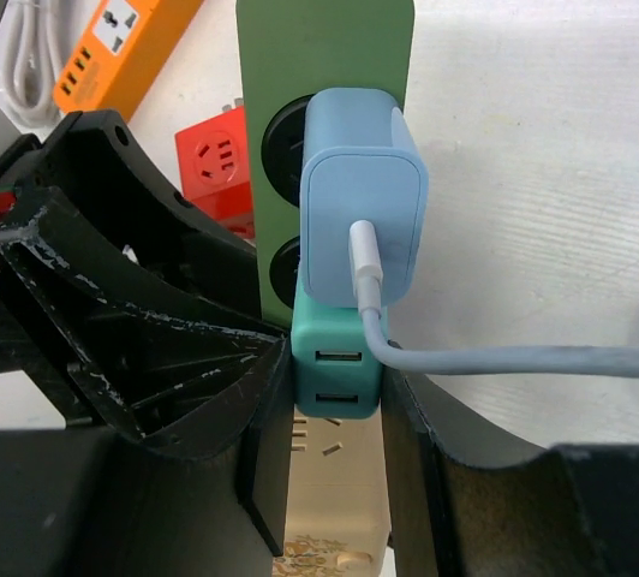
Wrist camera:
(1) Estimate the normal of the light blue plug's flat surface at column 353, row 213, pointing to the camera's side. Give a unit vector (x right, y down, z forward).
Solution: [-0.07, 0.48, -0.87]
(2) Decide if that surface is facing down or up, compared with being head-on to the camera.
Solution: down
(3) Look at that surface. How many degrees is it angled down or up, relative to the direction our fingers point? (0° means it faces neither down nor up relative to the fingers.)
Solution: up by 20 deg
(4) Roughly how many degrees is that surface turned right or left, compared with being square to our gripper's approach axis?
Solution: left by 2 deg
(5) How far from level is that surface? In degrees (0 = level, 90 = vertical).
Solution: 35 deg
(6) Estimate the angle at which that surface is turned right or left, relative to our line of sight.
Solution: 0 deg
